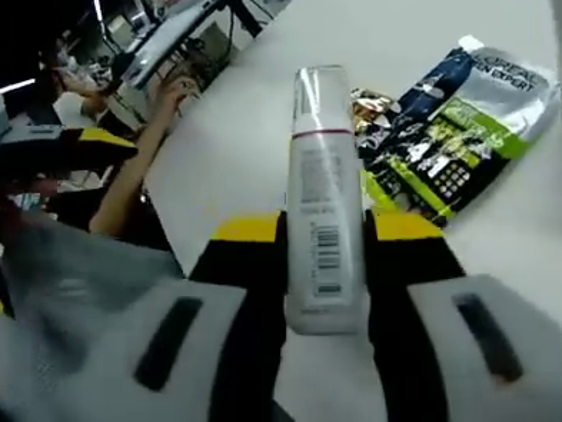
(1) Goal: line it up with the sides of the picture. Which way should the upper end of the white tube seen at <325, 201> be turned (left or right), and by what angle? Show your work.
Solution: Ends: upper <322, 66>; lower <328, 334>
Result: turn it right by 1 degree
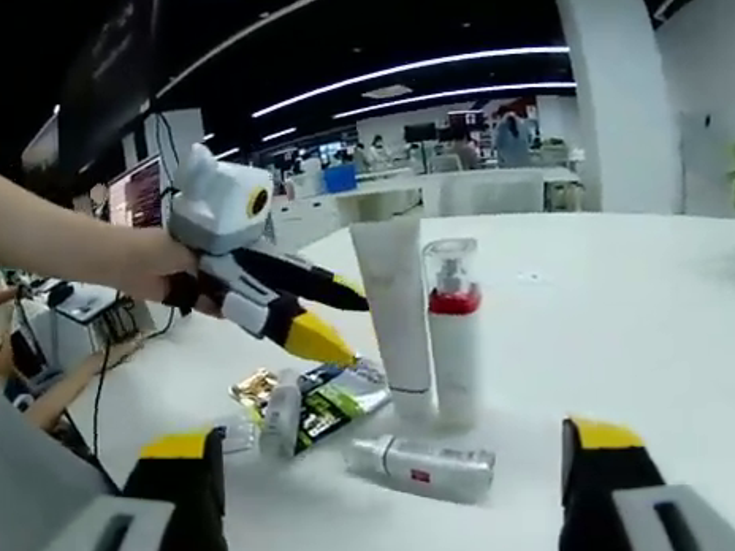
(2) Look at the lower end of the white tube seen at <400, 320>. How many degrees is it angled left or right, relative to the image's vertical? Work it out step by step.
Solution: Ends: lower <418, 420>; upper <381, 219>
Result: right by 10 degrees
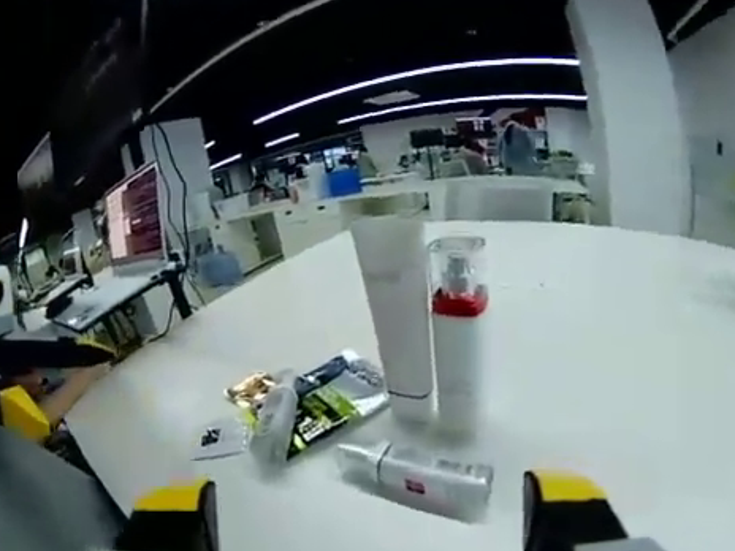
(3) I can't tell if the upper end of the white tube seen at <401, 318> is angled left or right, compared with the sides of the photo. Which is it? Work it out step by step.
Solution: Ends: upper <384, 214>; lower <415, 422>
Result: left
